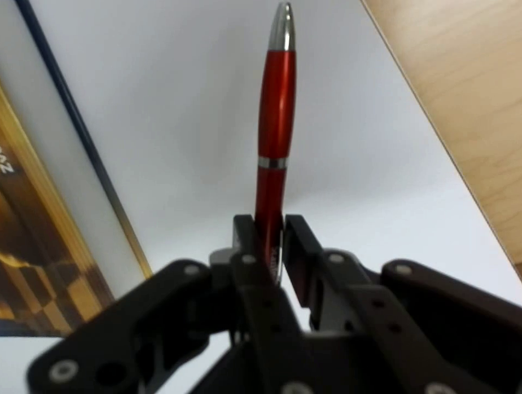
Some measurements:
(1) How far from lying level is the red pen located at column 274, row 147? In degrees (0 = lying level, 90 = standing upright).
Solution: 7°
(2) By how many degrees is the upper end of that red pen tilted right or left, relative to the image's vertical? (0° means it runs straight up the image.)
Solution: Right by 4°
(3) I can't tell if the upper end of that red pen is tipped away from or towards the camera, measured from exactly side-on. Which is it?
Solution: Towards the camera
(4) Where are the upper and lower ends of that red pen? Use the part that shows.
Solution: column 283, row 2 and column 266, row 279
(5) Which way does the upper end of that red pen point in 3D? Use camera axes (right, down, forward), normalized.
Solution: x=0.05, y=-0.91, z=-0.41
